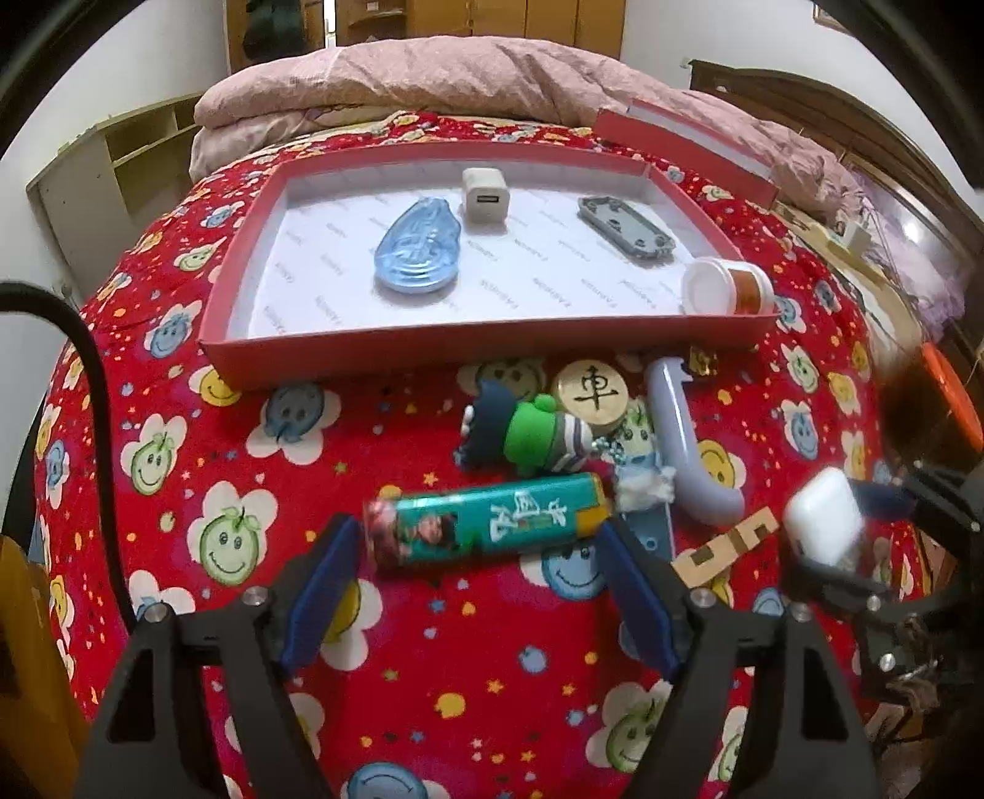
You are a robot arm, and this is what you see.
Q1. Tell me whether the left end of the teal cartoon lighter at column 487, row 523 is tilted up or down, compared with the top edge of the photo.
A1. down

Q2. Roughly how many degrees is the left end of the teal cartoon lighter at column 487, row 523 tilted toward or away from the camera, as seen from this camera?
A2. 11° toward the camera

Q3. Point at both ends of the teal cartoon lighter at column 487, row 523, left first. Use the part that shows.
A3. column 366, row 540 and column 607, row 498

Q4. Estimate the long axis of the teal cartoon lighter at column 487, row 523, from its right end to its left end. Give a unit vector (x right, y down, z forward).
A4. [-0.97, 0.11, -0.23]

